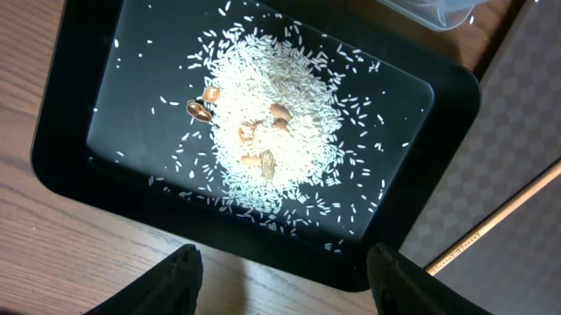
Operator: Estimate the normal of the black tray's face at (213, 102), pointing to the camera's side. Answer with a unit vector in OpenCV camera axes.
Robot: [0.04, 0.25, -0.97]
